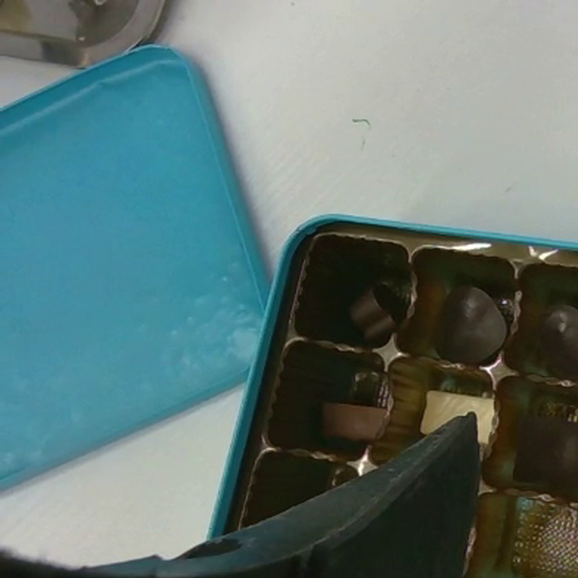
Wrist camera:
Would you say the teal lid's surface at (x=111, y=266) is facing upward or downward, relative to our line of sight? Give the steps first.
Normal (right, down, forward): x=-0.54, y=-0.25, z=-0.80
Result: up

